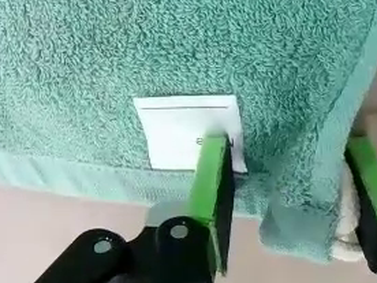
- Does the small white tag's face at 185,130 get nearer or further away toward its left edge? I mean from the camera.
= Further away.
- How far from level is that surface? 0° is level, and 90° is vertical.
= 2 degrees.
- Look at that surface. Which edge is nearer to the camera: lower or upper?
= The upper edge.
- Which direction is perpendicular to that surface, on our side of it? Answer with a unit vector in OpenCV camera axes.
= [-0.30, 0.54, -0.79]
